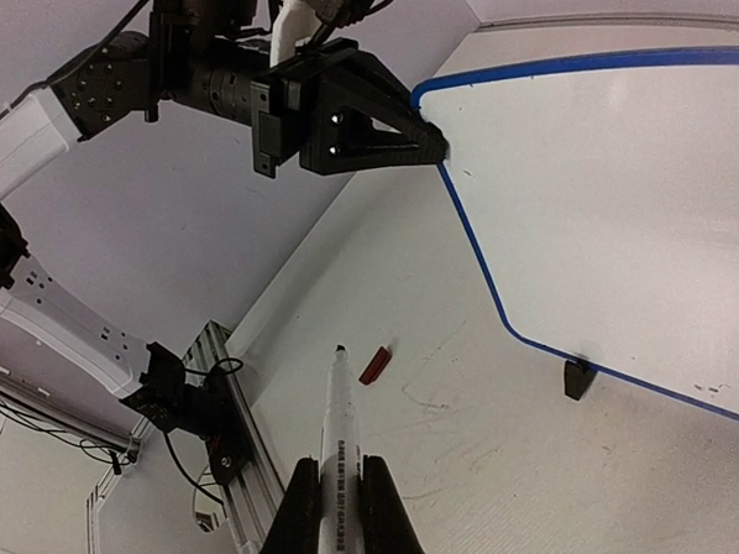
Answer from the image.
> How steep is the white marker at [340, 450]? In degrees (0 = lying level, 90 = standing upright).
18 degrees
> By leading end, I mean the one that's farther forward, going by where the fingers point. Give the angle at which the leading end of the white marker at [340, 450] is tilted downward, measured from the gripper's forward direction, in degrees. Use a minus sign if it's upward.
5
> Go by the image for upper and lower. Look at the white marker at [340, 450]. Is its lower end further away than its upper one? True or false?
False
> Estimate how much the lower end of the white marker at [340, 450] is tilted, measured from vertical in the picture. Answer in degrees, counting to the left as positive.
-1
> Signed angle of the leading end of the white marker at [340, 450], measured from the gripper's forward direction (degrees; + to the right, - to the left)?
-1
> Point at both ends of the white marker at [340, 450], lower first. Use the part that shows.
[342, 553] and [339, 346]
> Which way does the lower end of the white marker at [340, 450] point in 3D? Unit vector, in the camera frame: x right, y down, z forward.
[0.07, 0.40, -0.91]
